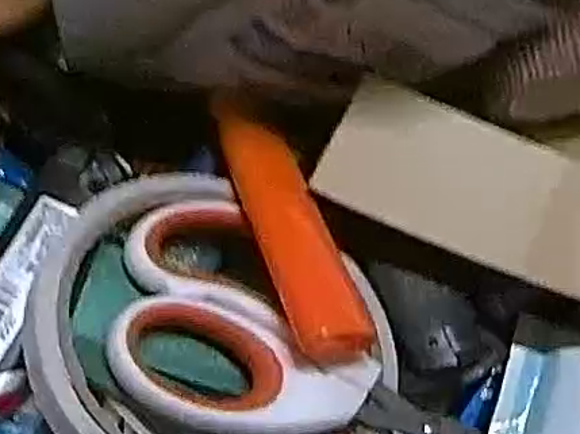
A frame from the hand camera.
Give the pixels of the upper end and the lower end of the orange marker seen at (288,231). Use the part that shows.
(235,93) and (343,365)
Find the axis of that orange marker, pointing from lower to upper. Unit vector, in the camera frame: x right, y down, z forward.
x=-0.29, y=-0.76, z=0.58
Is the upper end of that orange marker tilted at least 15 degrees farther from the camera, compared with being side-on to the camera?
Yes
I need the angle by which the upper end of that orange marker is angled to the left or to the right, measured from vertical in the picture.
Left by 22 degrees
